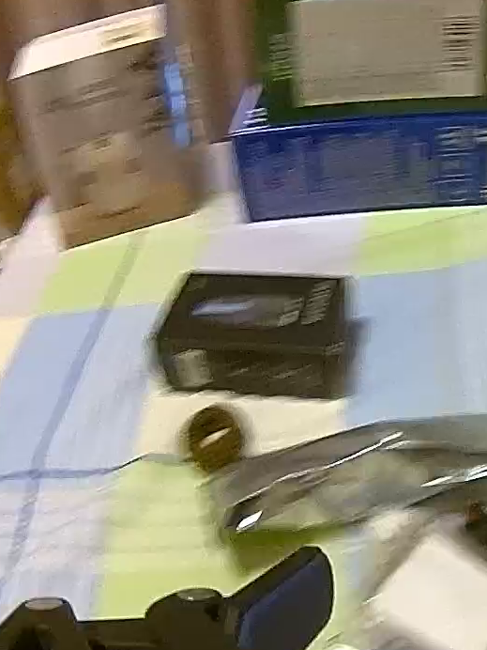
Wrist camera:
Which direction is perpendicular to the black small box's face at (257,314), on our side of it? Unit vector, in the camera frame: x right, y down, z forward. (-0.18, -0.74, -0.65)
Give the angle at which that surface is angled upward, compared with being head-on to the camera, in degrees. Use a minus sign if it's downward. 50
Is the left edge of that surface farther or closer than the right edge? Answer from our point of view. Farther.
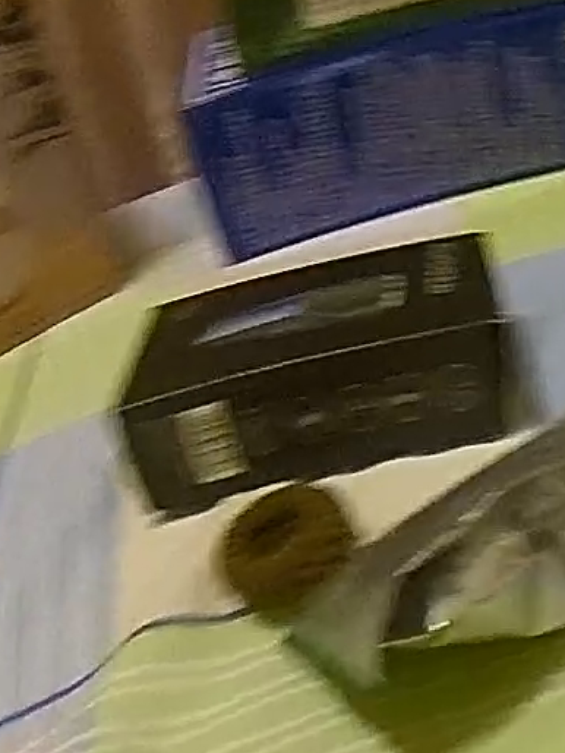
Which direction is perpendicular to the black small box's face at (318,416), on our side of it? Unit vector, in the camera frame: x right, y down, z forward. (-0.09, 0.43, -0.90)
